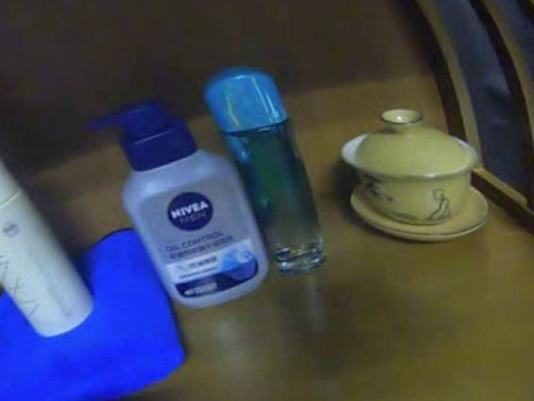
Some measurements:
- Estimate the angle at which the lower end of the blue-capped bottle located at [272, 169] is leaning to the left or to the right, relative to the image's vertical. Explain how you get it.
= Ends: lower [303, 273]; upper [230, 70]
Result: right by 20°
